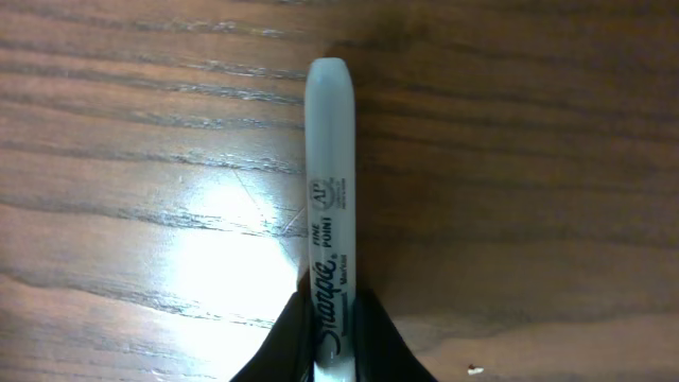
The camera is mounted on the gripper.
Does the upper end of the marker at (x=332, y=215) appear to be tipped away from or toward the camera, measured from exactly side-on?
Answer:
toward
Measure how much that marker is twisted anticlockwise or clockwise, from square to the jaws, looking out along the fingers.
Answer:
anticlockwise by 1 deg
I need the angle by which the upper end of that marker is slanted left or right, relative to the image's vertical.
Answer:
left by 1 deg
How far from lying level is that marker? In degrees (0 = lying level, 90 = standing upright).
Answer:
7 deg
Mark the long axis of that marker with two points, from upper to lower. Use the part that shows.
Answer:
(x=330, y=58) and (x=333, y=381)
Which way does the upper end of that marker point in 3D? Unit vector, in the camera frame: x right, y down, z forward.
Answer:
[-0.01, -0.98, -0.20]
